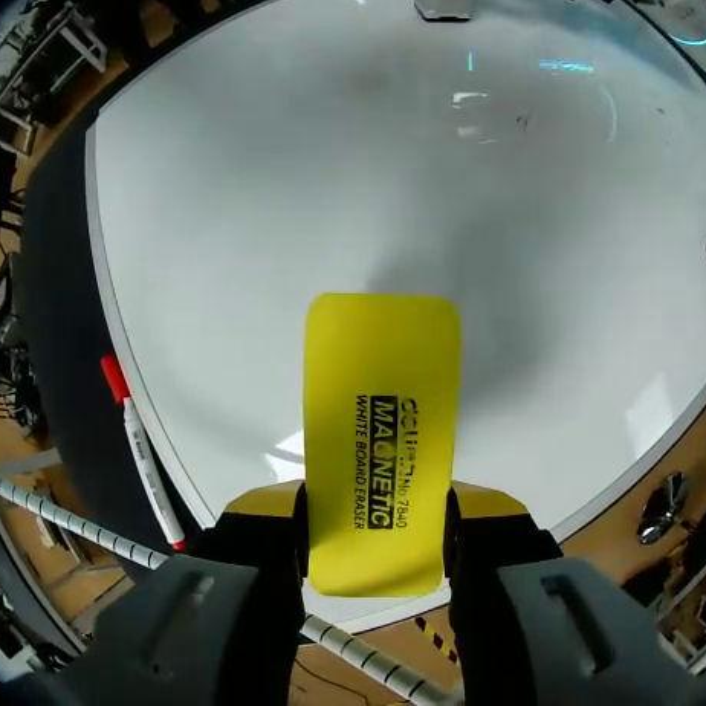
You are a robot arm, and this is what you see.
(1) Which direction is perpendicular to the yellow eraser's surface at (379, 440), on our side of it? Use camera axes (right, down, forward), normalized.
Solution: (-0.06, -0.03, -1.00)
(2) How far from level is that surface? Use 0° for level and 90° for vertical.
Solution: 3°
